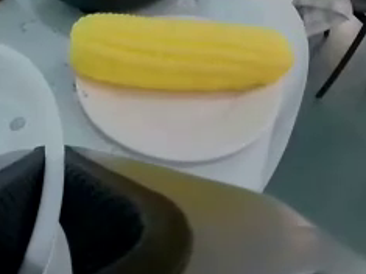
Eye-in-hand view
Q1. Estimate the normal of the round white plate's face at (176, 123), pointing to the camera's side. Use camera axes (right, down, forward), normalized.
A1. x=0.14, y=-0.50, z=-0.85

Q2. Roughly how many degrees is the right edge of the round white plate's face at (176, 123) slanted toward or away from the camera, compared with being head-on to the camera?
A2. 8 deg away from the camera

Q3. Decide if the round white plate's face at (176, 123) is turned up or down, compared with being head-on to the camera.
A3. up

